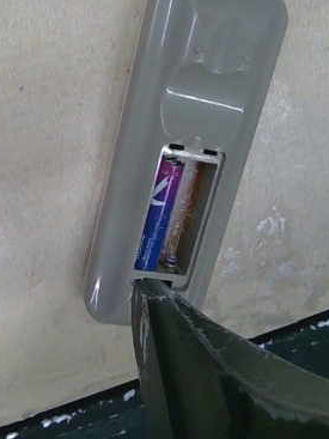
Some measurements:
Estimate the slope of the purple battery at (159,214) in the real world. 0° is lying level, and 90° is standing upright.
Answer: 0°.
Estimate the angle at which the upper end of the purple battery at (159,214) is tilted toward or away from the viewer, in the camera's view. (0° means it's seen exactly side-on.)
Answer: 18° toward.
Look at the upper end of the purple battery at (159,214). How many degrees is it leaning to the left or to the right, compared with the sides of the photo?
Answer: 14° right.
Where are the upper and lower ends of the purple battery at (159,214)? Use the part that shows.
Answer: (173,157) and (144,271)
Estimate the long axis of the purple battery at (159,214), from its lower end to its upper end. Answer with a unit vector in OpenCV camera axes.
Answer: (0.23, -0.92, -0.30)
